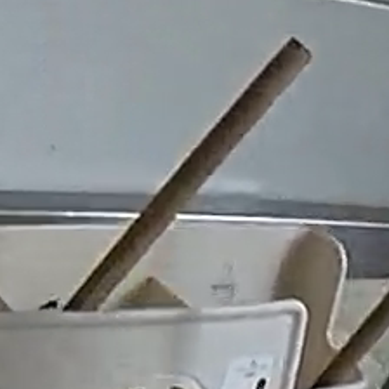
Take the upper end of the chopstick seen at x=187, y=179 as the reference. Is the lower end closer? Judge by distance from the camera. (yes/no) No.
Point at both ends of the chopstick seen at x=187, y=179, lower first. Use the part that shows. x=72, y=316 and x=302, y=44
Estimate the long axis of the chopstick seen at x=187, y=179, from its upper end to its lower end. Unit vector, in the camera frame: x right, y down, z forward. (-0.64, 0.76, 0.14)
